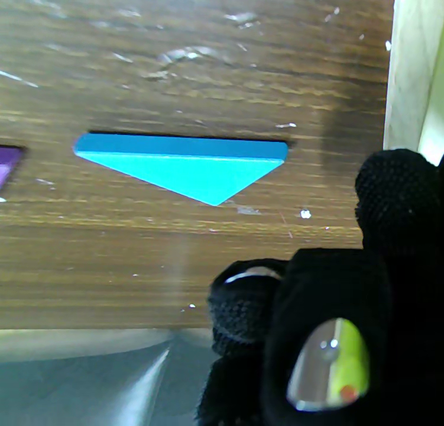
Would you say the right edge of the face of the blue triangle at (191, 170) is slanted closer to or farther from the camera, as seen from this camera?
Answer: closer to the camera
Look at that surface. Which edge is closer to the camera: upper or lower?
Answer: the upper edge
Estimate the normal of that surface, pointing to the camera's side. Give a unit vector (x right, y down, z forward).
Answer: x=-0.17, y=0.87, z=-0.46
